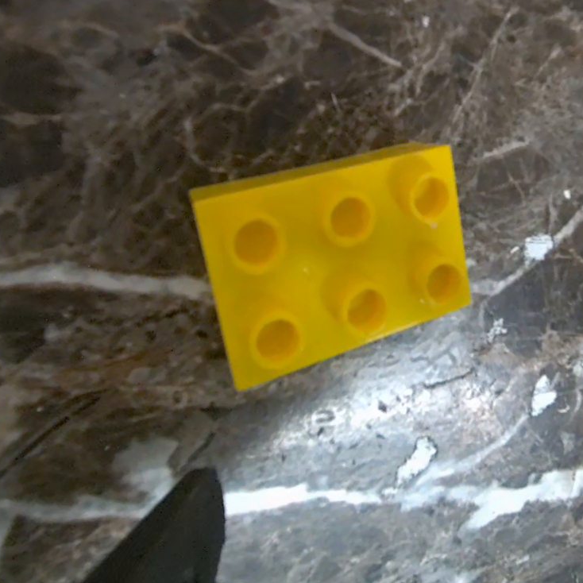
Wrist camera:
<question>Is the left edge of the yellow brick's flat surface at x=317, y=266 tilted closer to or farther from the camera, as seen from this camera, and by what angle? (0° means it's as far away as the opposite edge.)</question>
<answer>Closer by 14 deg.</answer>
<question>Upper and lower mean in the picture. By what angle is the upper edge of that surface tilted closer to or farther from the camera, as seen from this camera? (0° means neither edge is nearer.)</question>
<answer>Closer by 13 deg.</answer>
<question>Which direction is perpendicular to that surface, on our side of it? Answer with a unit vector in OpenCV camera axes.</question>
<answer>x=0.20, y=0.26, z=-0.94</answer>
